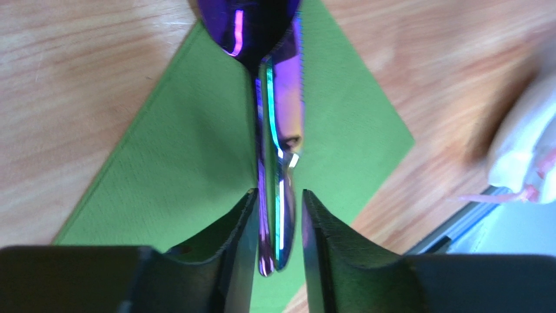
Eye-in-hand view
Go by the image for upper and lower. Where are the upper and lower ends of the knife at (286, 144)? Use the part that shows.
(288, 12) and (283, 270)
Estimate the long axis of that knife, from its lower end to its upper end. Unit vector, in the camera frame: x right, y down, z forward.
[0.00, -0.85, -0.53]
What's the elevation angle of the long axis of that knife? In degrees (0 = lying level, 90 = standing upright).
2 degrees
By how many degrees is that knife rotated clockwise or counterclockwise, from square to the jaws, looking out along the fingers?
0 degrees
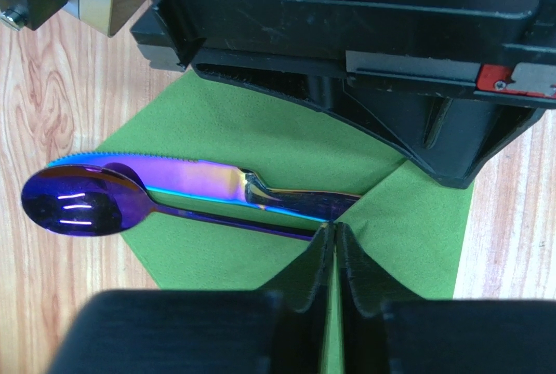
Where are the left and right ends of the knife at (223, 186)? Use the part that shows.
(52, 146) and (356, 216)
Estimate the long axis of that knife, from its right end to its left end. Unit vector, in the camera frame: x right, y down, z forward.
[-0.95, -0.22, 0.24]
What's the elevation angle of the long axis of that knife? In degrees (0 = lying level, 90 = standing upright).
0 degrees
